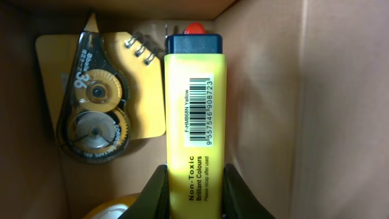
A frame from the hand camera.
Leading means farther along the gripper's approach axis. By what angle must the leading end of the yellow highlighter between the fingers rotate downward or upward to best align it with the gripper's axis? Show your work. Ends: upper (195, 28); lower (194, 218)
Axis, lower to upper (right, down, forward): x=0.01, y=-0.99, z=-0.12
Fingers: x=0.00, y=-0.42, z=0.91
Result: Turn it down by 72°
